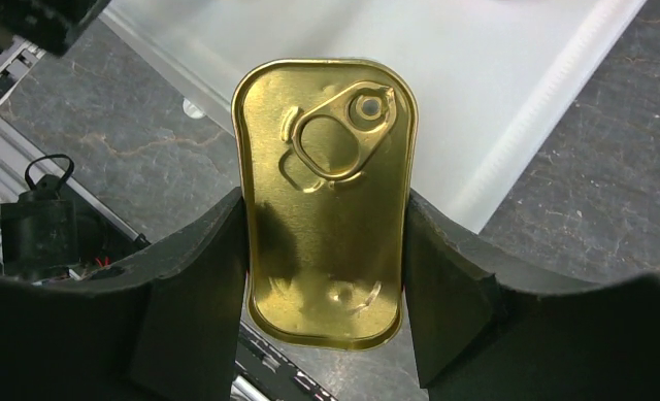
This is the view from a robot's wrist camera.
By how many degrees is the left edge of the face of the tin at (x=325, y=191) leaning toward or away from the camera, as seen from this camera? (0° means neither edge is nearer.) Away from the camera by 4 deg
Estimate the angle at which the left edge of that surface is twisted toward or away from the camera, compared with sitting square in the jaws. Away from the camera by 4 deg
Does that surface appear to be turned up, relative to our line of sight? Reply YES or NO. NO
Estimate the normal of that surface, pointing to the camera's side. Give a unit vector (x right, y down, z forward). [-0.06, 0.29, -0.96]
